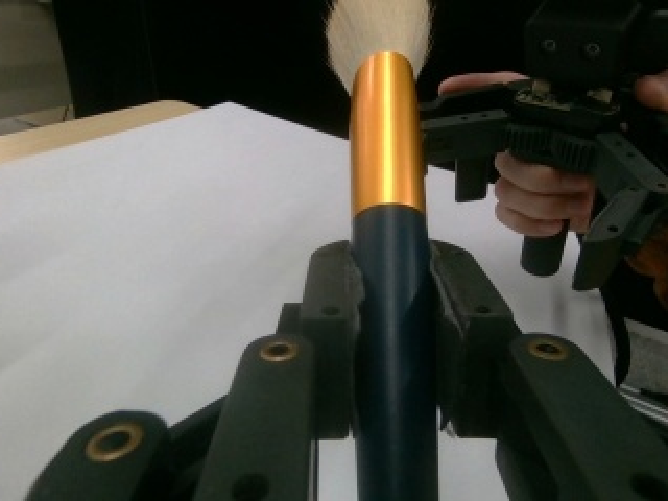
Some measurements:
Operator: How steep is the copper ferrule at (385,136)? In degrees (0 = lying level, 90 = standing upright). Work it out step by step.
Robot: Ends: upper (384,52); lower (387,213)
Axis, lower to upper (right, down, forward): [0.04, -0.89, 0.46]
Up: [0.17, -0.83, -0.53]
Result: 30°
